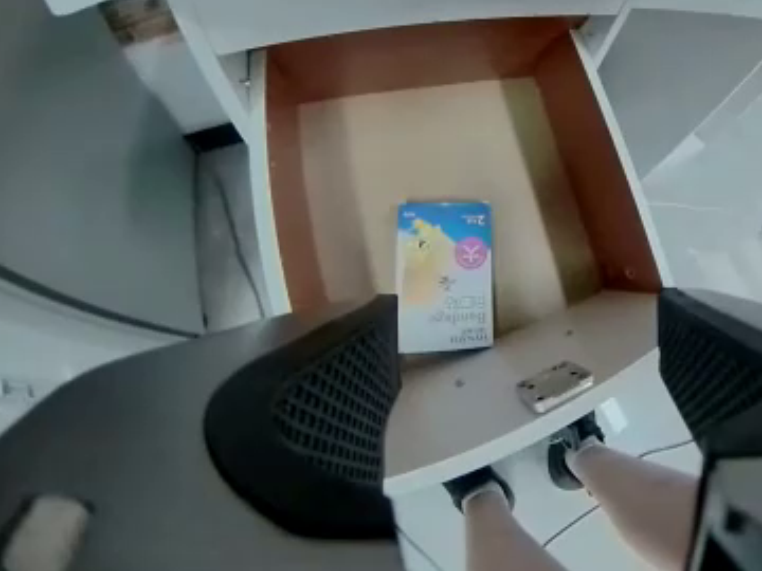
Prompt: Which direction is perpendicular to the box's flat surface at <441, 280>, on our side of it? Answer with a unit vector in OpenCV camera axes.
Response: x=-0.07, y=0.10, z=-0.99

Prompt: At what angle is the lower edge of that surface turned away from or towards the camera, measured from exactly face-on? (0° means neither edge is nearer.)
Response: 5 deg away from the camera

